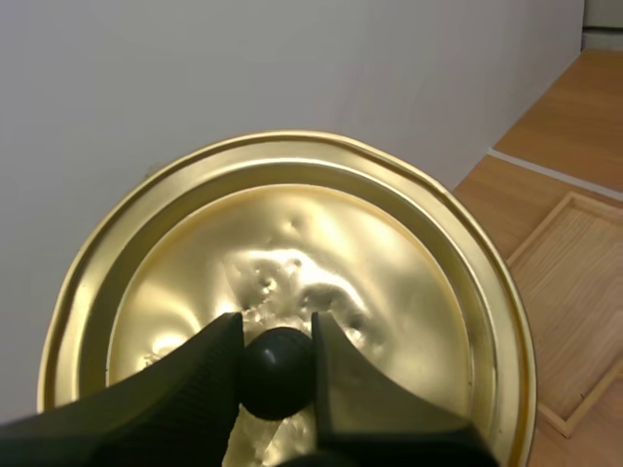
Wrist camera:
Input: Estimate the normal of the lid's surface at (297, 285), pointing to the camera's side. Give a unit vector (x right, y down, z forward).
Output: [-0.04, -0.14, -0.99]
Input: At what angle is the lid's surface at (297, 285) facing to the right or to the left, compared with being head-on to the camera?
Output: 4 degrees left.
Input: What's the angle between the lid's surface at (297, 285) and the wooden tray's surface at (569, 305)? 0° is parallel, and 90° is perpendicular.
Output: 36 degrees.
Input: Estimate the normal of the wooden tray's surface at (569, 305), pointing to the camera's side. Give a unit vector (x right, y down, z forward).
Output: [-0.44, -0.53, -0.72]
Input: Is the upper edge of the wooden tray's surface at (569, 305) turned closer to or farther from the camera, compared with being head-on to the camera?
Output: Farther.
